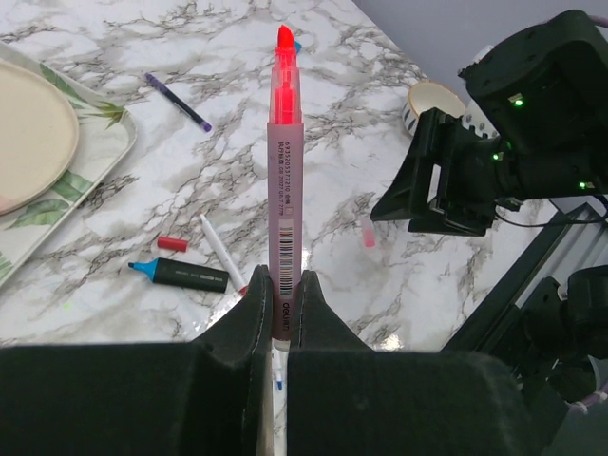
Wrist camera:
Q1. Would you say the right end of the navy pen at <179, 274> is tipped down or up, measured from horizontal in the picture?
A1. Down

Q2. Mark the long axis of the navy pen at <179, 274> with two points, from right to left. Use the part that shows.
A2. <227, 282> and <128, 265>

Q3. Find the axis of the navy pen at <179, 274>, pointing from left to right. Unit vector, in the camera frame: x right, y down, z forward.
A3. x=0.94, y=0.20, z=0.27

